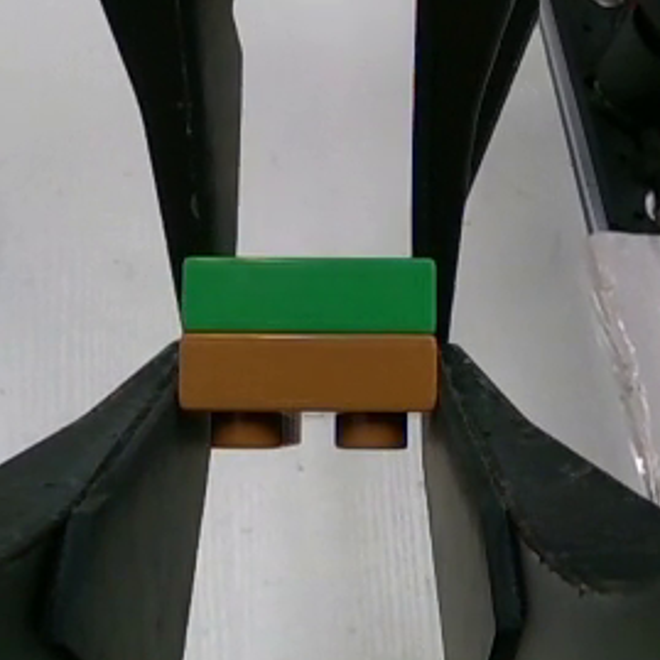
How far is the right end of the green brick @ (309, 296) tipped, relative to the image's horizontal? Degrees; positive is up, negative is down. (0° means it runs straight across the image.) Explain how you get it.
Ends: right (435, 297); left (182, 296)
Result: 0
